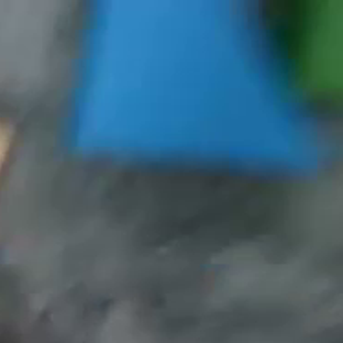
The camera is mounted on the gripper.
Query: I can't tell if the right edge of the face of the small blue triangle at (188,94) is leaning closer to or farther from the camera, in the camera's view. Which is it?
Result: farther
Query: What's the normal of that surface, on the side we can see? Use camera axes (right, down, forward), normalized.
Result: (0.39, 0.07, -0.92)
